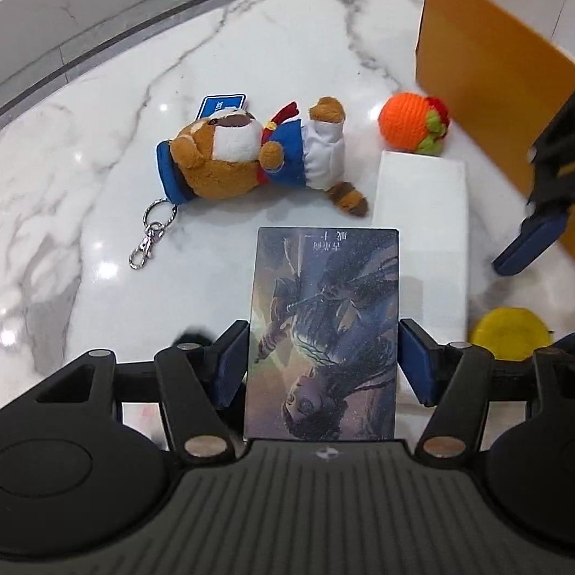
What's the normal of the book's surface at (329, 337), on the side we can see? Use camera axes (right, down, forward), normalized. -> [-0.16, -0.27, -0.95]
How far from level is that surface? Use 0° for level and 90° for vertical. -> 8 degrees.
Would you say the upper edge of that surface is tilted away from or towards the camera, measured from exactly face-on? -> Away.
